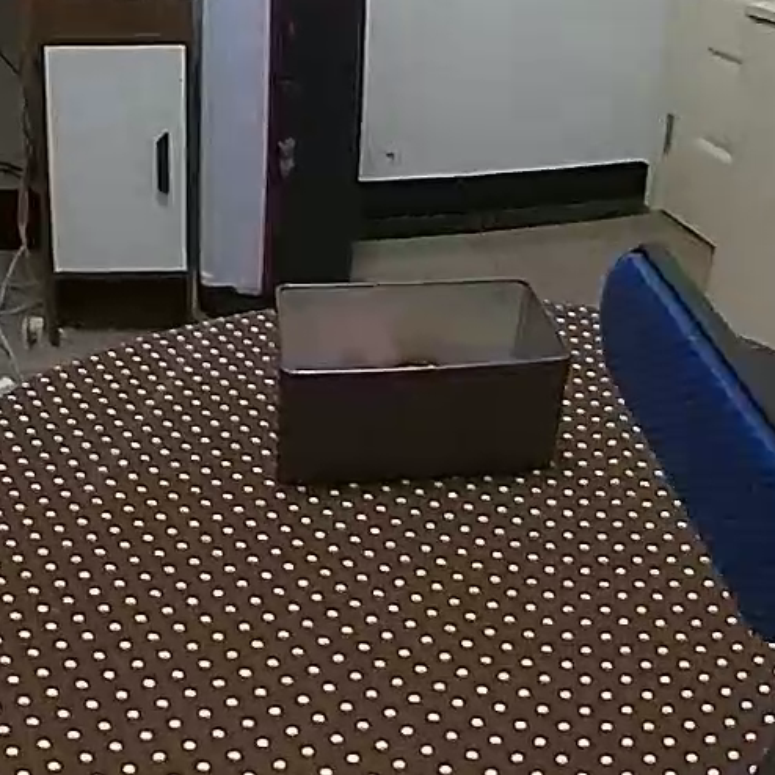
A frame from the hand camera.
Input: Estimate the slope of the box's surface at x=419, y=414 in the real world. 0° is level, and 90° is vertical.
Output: 88 degrees
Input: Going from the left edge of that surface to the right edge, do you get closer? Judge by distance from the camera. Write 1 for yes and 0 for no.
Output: 0
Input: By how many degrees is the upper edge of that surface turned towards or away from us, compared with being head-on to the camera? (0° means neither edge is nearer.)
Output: 34 degrees towards
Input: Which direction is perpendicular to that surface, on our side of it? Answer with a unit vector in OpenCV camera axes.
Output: x=0.14, y=0.53, z=-0.83
